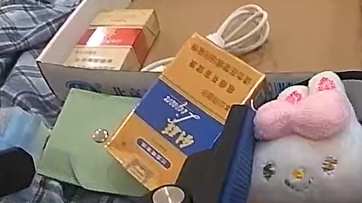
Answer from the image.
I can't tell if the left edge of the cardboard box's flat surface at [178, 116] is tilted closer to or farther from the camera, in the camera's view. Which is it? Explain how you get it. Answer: Normal (right, down, forward): x=-0.38, y=-0.35, z=-0.86
Result: farther from the camera
